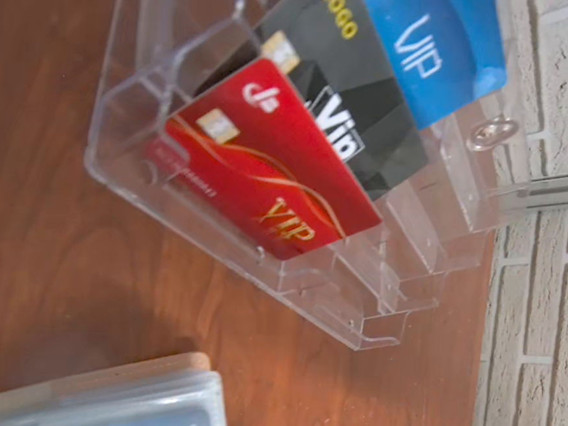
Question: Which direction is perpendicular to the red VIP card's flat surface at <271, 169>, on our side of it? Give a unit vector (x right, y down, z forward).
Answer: x=0.00, y=0.80, z=-0.59

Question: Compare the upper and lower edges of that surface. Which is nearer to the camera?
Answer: the upper edge

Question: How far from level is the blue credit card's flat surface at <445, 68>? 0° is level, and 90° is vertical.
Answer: 47 degrees

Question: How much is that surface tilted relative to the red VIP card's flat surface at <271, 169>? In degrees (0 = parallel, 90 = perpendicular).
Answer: 30 degrees

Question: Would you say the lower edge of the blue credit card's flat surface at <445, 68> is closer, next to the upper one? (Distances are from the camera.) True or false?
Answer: false

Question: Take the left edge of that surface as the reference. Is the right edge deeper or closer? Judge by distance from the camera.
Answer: deeper

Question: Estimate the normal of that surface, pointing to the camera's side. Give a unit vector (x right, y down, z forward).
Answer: x=0.34, y=0.49, z=-0.80

